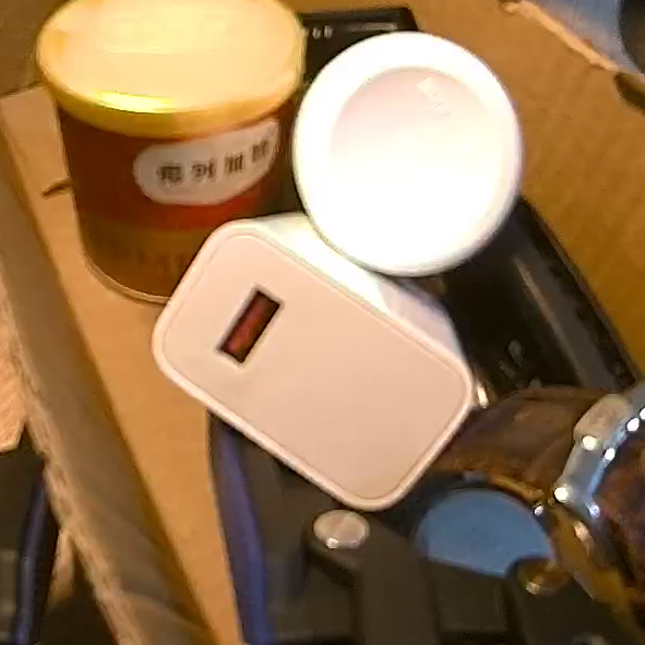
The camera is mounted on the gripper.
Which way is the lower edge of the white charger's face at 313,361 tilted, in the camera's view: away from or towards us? away
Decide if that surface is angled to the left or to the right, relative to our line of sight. left
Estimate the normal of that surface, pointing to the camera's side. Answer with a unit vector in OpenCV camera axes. [-0.16, 0.23, -0.96]
